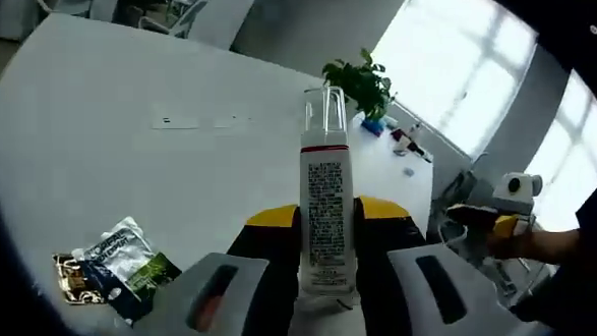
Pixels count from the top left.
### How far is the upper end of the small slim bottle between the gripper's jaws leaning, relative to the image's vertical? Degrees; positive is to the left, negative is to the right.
1

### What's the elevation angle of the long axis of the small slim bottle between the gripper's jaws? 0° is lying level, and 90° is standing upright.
40 deg.

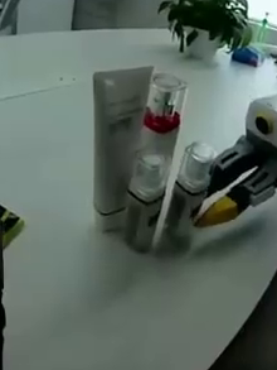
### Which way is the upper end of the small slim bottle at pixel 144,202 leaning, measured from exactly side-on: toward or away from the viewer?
Toward.

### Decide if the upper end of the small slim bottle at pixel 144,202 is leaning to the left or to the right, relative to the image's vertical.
Right.

